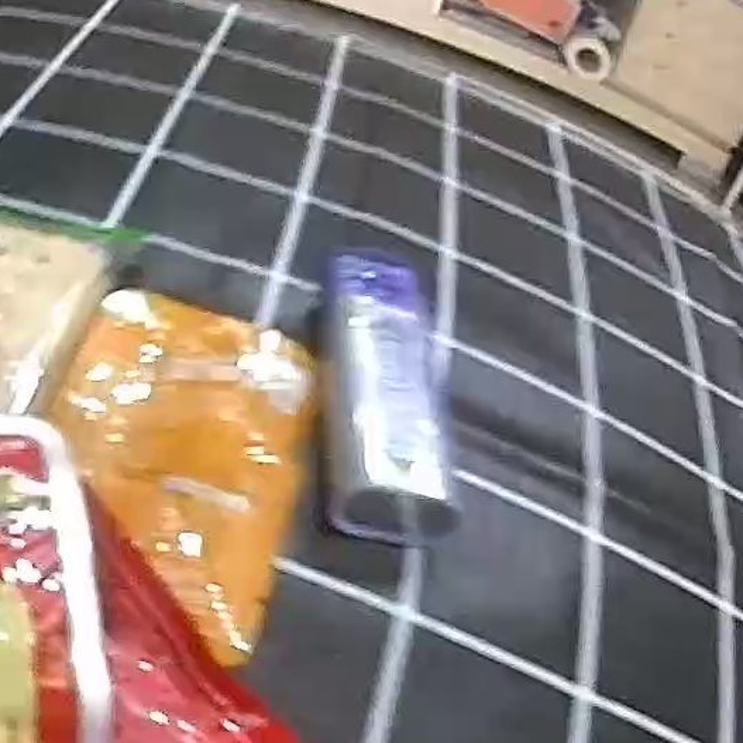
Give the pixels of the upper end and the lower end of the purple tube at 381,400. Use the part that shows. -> 363,253 and 391,548
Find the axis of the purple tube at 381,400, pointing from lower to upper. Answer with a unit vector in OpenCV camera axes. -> x=-0.06, y=-0.76, z=0.65
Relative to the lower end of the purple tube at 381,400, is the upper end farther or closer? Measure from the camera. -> farther
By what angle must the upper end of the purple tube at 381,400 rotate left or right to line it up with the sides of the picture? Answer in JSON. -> {"turn": "right", "degrees": 6}
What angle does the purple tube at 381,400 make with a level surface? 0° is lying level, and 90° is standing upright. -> 3°
